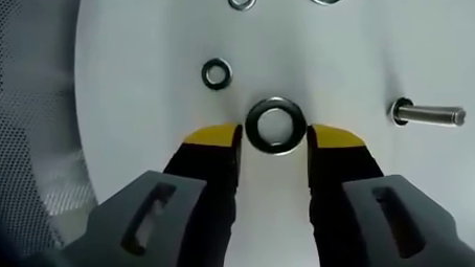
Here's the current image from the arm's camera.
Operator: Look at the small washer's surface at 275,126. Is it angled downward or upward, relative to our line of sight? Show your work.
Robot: Normal (right, down, forward): x=-0.13, y=0.19, z=-0.97
Result: down
